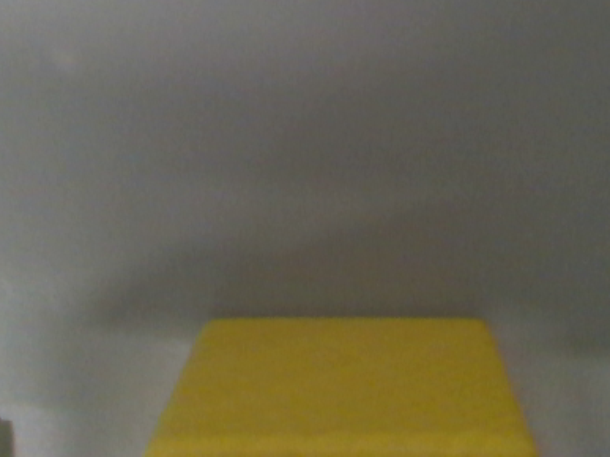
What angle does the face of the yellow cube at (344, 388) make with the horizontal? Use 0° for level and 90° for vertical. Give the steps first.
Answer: Normal (right, down, forward): [0.00, -0.96, -0.27]
Up: [-0.04, 0.22, -0.98]
Result: 87 deg
